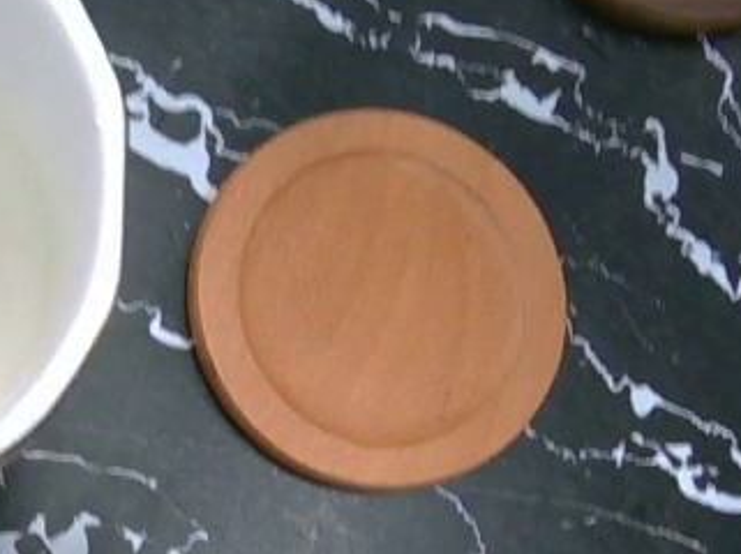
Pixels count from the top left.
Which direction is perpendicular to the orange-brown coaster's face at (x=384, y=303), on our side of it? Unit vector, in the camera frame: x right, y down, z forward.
x=0.41, y=-0.25, z=-0.88
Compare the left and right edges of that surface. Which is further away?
Right
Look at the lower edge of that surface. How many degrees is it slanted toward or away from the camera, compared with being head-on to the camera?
Toward by 14 deg
